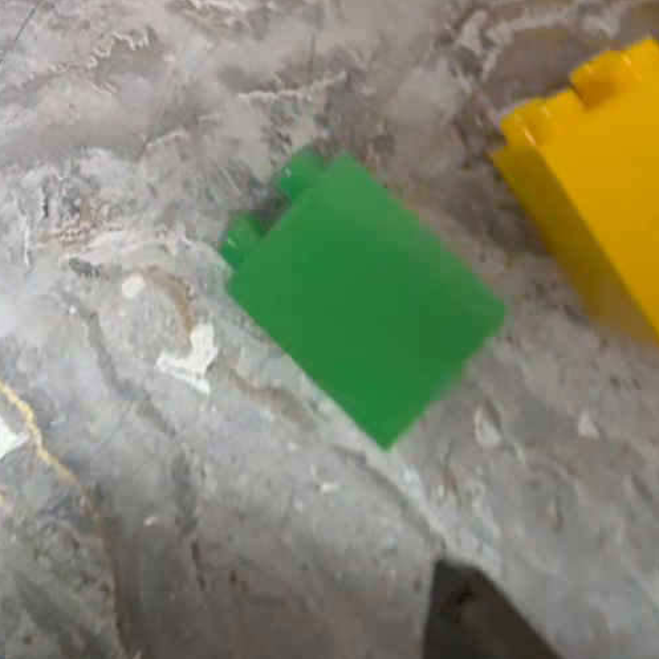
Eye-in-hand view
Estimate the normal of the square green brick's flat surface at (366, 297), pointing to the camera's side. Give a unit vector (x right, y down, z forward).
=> x=0.10, y=0.15, z=-0.98
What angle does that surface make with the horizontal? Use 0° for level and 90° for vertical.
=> 0 deg
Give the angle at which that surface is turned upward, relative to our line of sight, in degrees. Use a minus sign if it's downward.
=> -7
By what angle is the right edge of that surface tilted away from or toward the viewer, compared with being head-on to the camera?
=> 8 deg away
